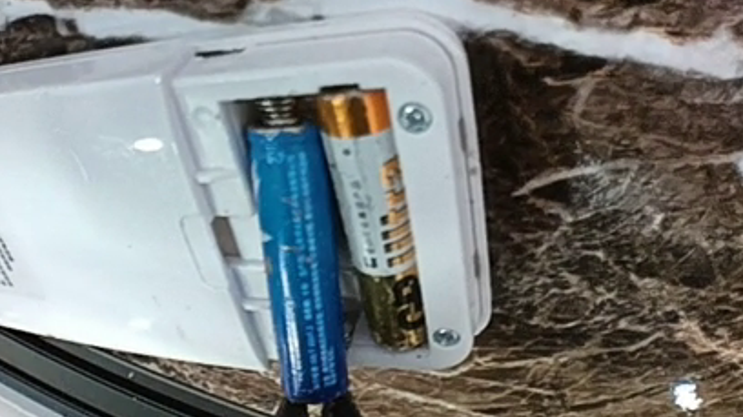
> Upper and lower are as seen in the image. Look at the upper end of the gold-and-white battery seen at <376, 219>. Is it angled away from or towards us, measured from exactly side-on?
towards
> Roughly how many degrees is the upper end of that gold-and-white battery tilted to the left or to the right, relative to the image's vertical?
12° left
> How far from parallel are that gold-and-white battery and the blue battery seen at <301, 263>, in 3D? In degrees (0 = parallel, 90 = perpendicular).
13°
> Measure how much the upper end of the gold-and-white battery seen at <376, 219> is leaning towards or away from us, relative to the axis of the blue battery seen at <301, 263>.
11° towards
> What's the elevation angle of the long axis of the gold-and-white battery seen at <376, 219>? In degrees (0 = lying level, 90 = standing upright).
3°
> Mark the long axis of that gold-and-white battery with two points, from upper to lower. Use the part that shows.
<347, 88> and <403, 350>
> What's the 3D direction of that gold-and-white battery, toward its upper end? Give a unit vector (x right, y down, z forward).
[-0.18, -0.81, -0.56]
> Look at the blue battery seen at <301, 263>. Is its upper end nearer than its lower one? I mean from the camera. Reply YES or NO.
YES
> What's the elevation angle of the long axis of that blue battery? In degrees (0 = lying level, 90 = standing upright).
15°
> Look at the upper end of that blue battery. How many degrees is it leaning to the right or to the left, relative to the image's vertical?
7° left
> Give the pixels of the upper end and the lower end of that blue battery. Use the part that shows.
<284, 124> and <319, 402>
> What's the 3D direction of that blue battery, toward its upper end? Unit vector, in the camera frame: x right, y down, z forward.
[-0.08, -0.92, -0.39]
